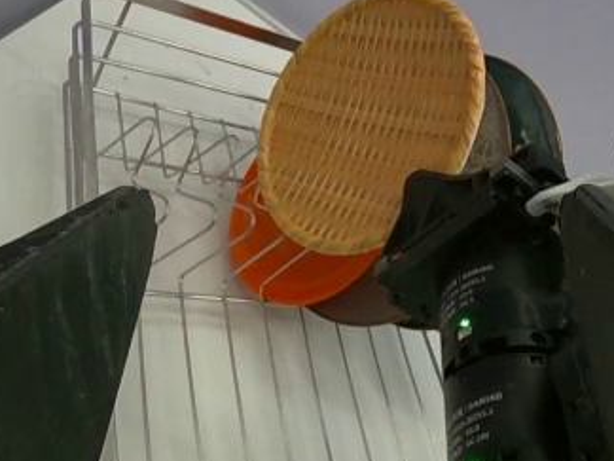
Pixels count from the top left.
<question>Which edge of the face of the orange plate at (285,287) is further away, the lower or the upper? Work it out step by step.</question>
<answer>Normal (right, down, forward): x=-0.57, y=-0.36, z=-0.74
Result: the upper edge</answer>
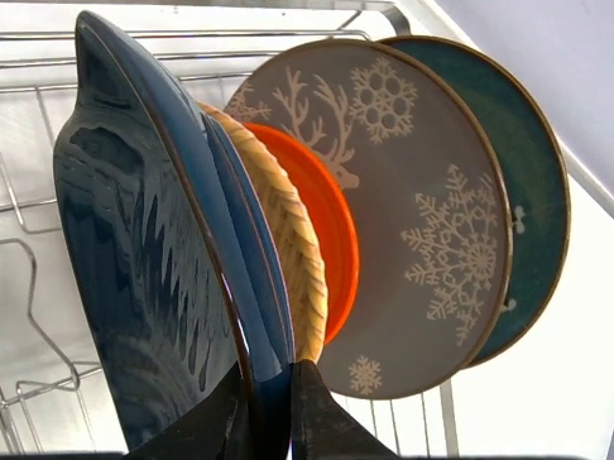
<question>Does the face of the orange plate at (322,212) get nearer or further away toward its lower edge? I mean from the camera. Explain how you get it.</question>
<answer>Normal (right, down, forward): x=-0.51, y=0.20, z=-0.84
Result: further away</answer>
